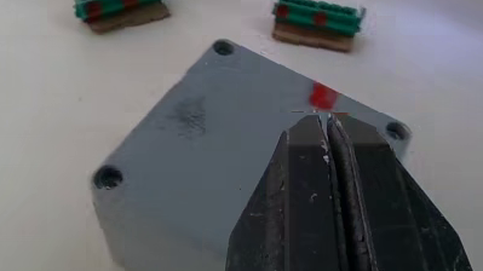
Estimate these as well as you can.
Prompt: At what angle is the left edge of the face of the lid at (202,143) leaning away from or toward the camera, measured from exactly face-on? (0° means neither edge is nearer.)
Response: Toward by 2°

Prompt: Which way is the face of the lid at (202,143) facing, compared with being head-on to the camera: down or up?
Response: Up

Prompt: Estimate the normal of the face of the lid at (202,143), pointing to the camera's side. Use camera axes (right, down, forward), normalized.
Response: [0.09, -0.54, -0.83]

